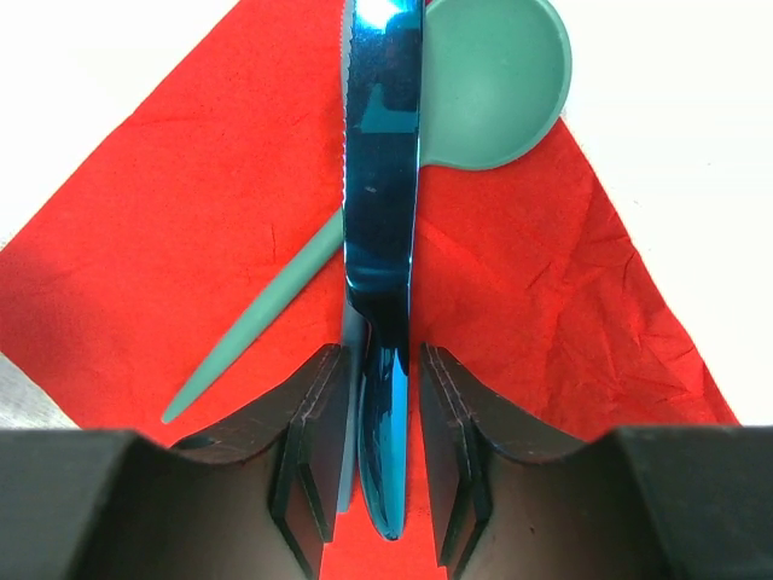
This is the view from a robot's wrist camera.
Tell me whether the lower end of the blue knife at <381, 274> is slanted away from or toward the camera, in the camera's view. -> Away from the camera
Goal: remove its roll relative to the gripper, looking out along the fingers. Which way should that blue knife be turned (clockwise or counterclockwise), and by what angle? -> Turn it 1 degree clockwise
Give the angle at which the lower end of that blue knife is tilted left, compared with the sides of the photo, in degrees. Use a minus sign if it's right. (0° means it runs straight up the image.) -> 0
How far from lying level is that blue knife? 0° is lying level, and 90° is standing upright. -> 5 degrees
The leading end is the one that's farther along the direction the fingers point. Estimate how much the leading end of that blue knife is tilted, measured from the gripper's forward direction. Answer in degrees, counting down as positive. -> -66
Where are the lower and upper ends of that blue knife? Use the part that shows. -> <382, 539> and <380, 0>
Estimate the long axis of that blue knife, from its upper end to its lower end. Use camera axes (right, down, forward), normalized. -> [0.00, 0.90, 0.43]
